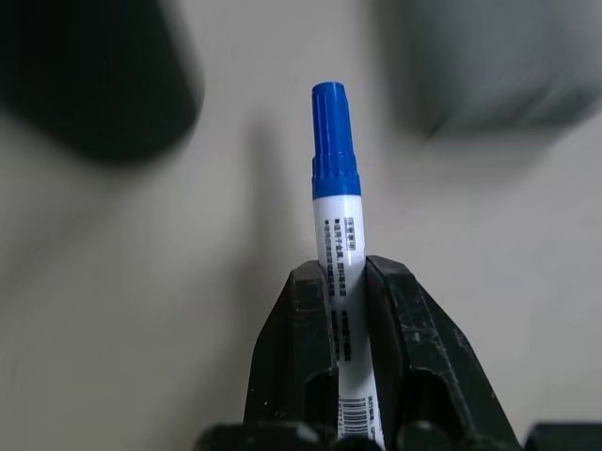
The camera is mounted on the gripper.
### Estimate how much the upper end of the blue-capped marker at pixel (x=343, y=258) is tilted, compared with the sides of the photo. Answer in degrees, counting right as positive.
-6

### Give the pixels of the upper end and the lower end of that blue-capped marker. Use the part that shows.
(x=325, y=82) and (x=362, y=449)

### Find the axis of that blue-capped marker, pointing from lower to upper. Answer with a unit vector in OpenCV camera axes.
x=-0.09, y=-0.99, z=0.10

